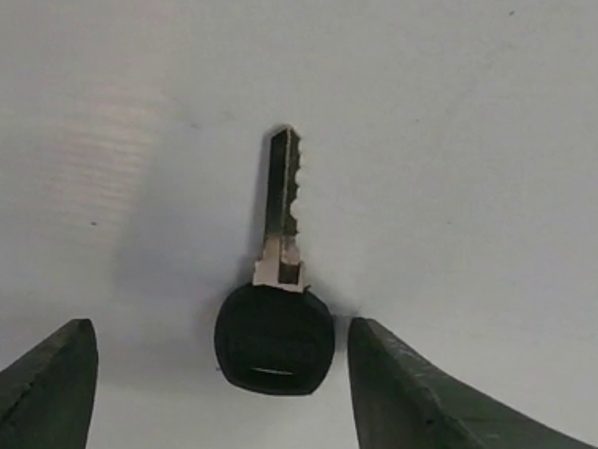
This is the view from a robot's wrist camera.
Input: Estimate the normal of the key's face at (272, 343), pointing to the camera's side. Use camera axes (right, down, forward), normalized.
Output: [-0.09, 0.36, -0.93]
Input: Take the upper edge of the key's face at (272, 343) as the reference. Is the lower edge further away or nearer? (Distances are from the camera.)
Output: further away
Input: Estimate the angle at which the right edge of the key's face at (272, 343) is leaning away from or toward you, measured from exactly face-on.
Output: 9° toward
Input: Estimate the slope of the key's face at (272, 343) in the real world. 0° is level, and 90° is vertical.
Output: 10°
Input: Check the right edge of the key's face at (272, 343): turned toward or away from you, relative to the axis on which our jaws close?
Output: toward
